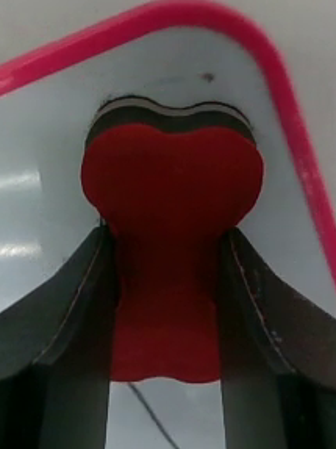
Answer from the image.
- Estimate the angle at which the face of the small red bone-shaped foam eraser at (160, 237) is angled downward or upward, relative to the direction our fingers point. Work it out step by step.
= Normal (right, down, forward): (0.01, 0.50, -0.87)
Fingers: (0.00, -0.82, 0.57)
Result: 26 degrees up
